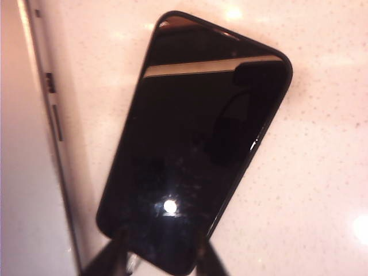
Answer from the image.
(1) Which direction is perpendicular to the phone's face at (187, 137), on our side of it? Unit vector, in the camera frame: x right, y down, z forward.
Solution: (-0.32, 0.23, -0.92)
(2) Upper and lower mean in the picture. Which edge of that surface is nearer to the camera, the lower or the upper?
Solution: Upper
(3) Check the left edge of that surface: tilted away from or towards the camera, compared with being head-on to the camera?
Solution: Away
